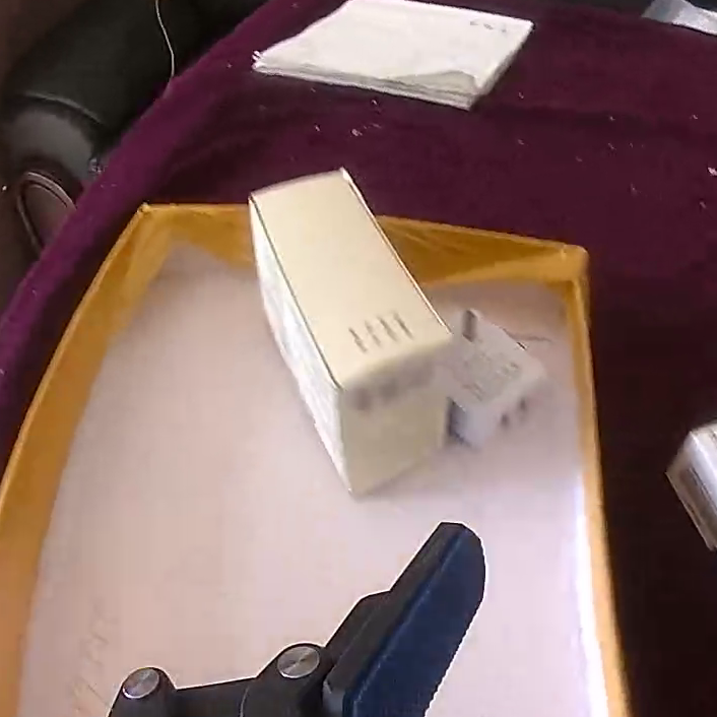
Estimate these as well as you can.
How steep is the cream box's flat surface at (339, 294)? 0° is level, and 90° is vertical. 1 degree.
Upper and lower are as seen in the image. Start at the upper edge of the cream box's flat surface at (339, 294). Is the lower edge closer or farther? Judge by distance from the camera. Closer.
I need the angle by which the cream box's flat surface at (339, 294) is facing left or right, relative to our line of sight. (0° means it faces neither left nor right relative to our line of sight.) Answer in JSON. {"direction": "left", "degrees": 5}
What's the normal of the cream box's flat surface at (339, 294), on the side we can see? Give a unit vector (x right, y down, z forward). (-0.06, -0.62, -0.78)
